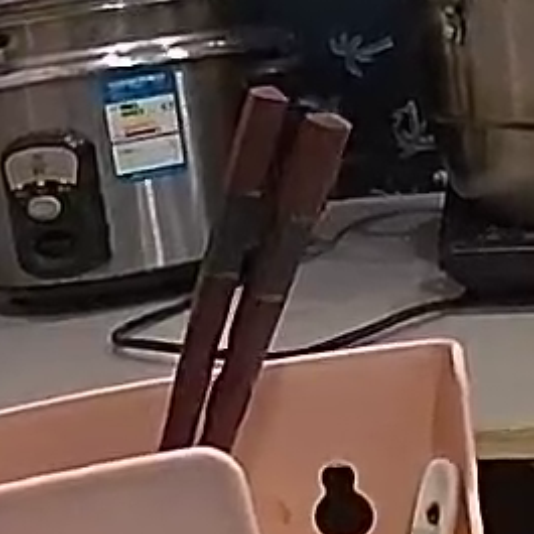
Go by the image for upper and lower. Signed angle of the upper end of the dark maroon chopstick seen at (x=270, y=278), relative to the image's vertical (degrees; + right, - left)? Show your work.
Ends: upper (x=330, y=113); lower (x=215, y=447)
Result: 19

